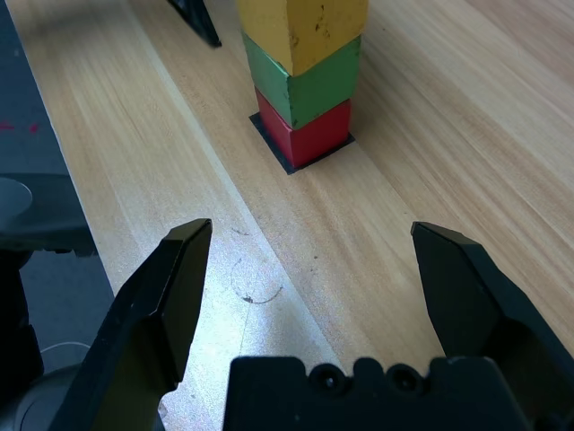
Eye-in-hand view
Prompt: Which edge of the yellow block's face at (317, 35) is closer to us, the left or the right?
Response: Left.

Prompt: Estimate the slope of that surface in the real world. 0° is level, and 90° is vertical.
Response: 90 degrees.

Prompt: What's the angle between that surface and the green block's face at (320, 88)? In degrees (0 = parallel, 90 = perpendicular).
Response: 3 degrees.

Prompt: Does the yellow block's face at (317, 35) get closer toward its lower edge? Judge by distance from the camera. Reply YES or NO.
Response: NO

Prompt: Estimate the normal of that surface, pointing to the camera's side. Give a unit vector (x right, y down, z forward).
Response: x=0.51, y=0.77, z=-0.38

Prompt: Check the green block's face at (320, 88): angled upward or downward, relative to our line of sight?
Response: Down.

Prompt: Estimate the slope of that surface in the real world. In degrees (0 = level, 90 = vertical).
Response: 90 degrees.

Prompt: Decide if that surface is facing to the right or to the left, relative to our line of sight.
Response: Right.

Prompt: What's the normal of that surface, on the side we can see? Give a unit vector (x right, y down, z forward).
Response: x=0.47, y=0.80, z=-0.38

